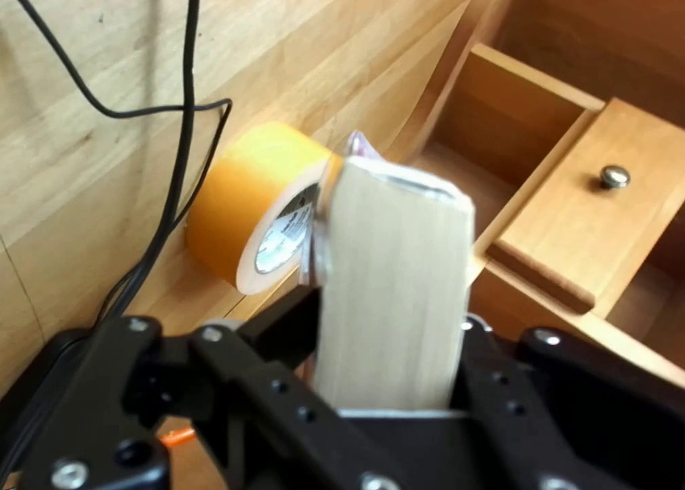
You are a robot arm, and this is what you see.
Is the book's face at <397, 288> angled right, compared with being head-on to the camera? yes
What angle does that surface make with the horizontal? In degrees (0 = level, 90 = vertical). 75 deg
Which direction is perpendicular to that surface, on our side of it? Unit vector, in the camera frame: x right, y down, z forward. x=0.07, y=-0.04, z=-1.00
